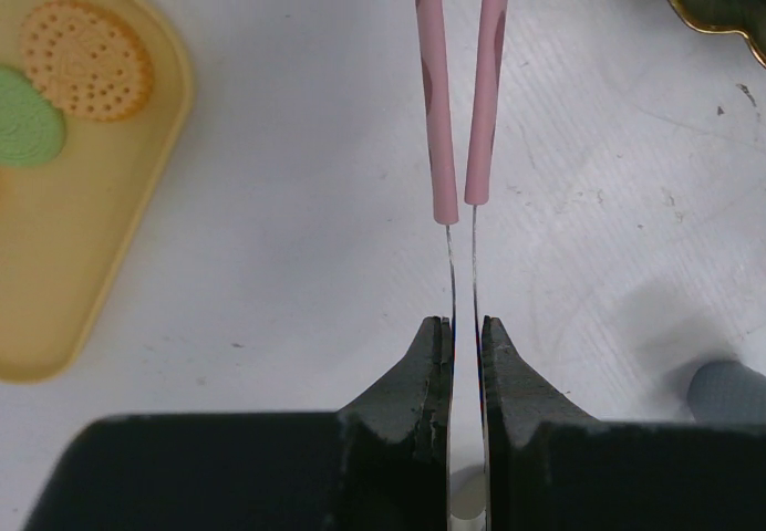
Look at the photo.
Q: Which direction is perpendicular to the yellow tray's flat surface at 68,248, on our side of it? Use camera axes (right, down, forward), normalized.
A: [-0.05, 0.41, -0.91]
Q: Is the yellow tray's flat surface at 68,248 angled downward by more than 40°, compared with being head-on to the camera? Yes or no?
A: no
